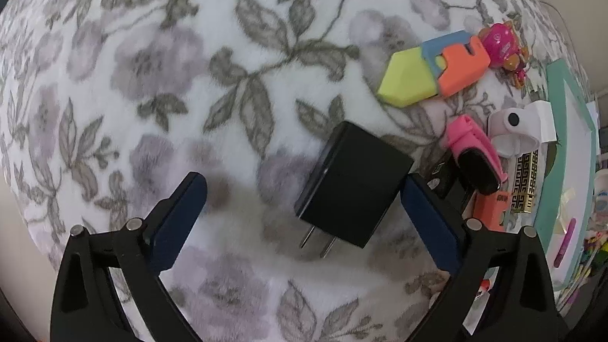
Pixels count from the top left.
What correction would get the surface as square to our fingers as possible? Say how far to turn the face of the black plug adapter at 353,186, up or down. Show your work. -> Normal (right, down, forward): [0.06, 0.07, -1.00]
Fingers: [-0.02, -0.51, 0.86]
Result: turn it down by 27°
